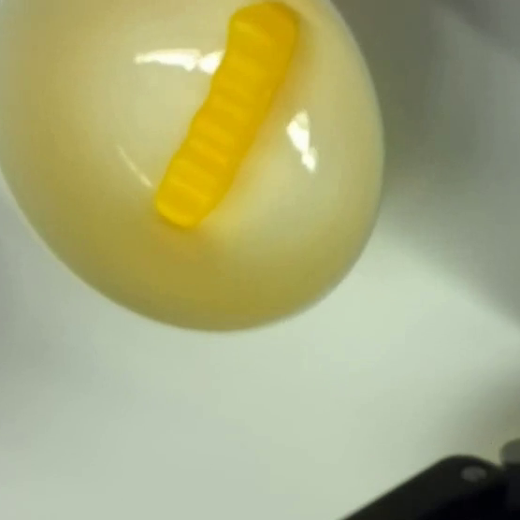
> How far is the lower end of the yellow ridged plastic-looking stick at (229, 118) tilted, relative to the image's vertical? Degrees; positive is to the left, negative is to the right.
26
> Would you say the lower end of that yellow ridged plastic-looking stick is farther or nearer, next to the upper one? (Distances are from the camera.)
farther
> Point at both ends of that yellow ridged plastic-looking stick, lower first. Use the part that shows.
(177, 226) and (284, 4)
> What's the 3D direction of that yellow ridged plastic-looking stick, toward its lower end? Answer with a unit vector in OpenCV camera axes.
x=-0.43, y=0.79, z=0.44
